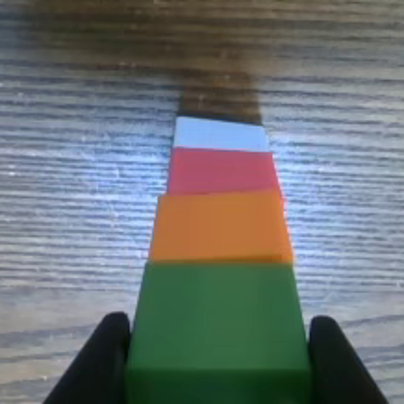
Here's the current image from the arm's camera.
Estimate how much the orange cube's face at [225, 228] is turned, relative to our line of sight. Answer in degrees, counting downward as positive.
-58
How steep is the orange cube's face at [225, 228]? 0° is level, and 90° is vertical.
87°
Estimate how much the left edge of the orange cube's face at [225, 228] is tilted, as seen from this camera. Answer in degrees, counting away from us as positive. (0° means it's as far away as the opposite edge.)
-2
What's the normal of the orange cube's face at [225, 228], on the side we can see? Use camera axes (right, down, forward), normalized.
x=0.00, y=-0.87, z=-0.49
